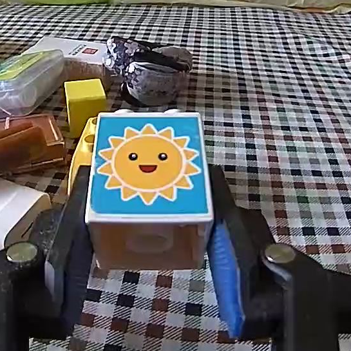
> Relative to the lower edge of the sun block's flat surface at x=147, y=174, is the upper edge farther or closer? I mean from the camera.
farther
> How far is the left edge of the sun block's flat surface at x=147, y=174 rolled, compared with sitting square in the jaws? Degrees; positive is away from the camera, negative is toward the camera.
2
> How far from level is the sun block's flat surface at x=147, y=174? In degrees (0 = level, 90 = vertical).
14 deg
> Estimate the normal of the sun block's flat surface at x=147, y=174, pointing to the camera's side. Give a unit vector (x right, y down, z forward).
[0.03, -0.59, -0.81]
